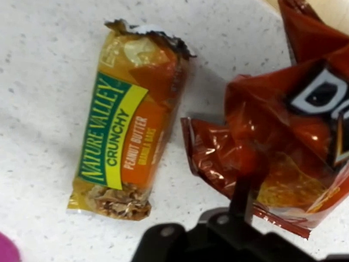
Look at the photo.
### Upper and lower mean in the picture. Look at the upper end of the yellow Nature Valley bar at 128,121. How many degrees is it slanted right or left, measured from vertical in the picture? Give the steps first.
Ends: upper 150,25; lower 106,217
Result: 13° right.

